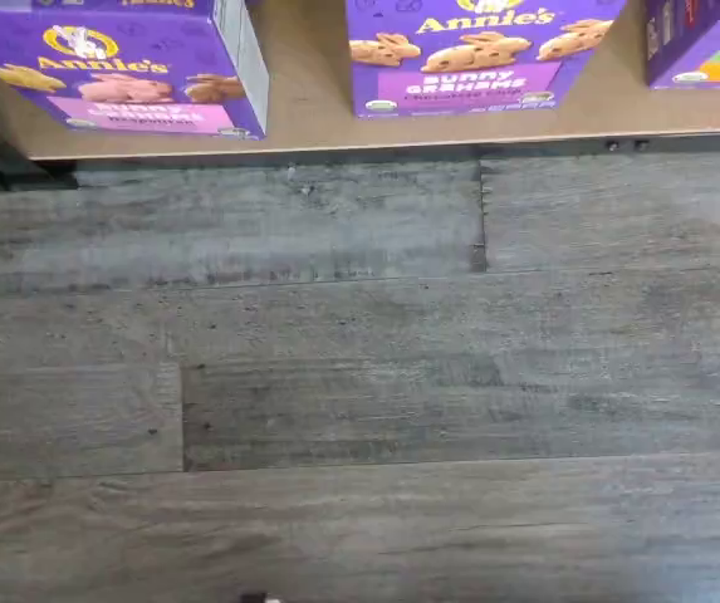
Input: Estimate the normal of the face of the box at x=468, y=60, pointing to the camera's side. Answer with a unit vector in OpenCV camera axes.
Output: x=0.04, y=1.00, z=-0.09
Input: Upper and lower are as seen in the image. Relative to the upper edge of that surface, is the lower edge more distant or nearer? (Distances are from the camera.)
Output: More distant
